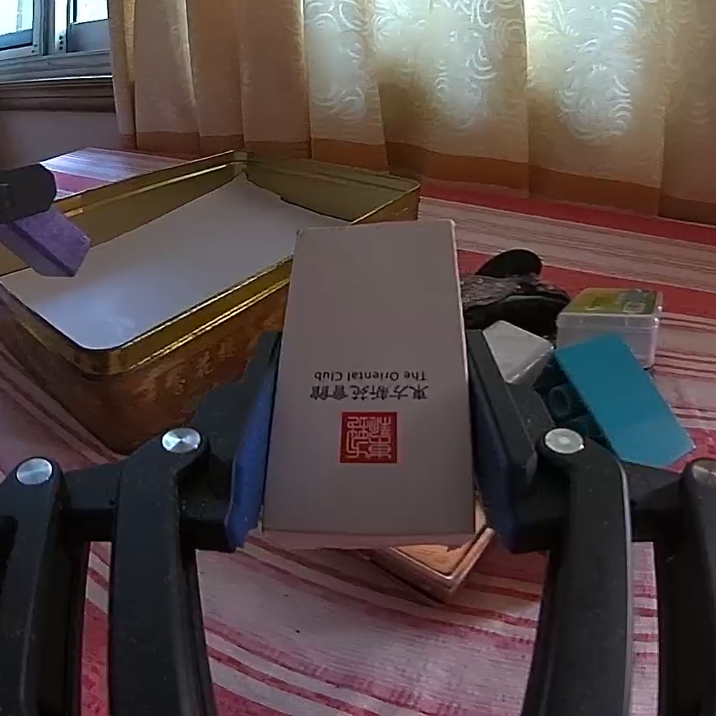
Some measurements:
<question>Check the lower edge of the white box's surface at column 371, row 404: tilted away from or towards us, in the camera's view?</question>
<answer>Towards us</answer>
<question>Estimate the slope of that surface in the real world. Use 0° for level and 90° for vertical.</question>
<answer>30 degrees</answer>
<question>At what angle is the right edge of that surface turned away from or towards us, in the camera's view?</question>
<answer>Towards us by 3 degrees</answer>
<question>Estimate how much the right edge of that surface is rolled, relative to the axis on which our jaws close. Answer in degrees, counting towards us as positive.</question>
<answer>4</answer>
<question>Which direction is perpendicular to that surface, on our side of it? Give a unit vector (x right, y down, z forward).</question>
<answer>[-0.08, -0.42, -0.91]</answer>
